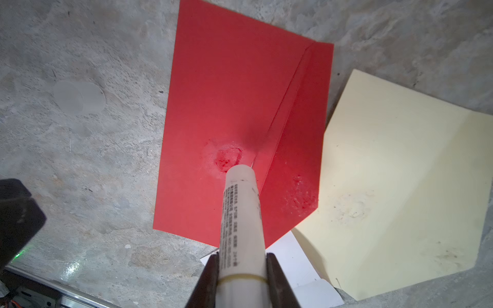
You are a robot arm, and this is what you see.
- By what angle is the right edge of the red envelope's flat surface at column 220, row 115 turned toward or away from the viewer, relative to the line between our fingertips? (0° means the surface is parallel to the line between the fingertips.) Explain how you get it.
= Normal (right, down, forward): [-0.03, 0.30, -0.95]
Line between the fingertips: [1.00, 0.00, 0.06]
Result: 5° toward
